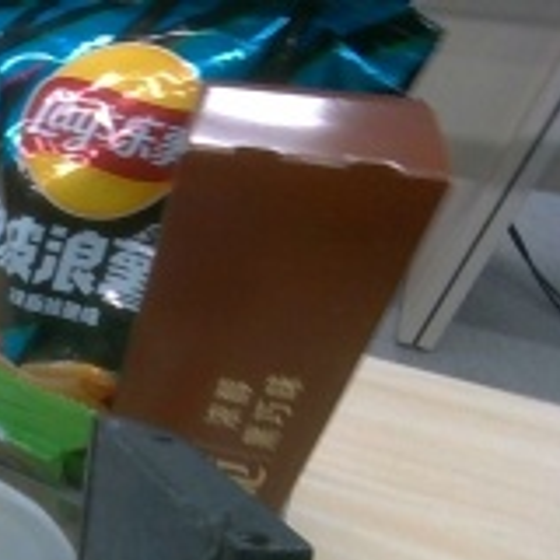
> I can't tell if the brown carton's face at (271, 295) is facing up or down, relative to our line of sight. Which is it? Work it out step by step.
Normal (right, down, forward): [0.01, 0.50, -0.87]
Result: Down.
